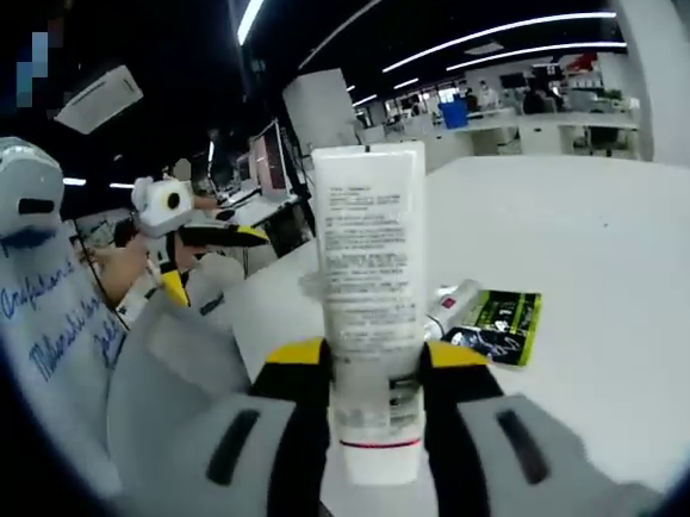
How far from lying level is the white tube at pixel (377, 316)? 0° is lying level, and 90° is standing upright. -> 62°.
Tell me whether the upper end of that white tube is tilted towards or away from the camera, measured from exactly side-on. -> Towards.
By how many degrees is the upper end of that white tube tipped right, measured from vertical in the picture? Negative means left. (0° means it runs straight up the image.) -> -2
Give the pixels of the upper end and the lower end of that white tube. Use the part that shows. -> (371, 143) and (385, 484)
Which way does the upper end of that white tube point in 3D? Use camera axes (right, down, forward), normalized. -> [-0.04, -0.99, -0.10]
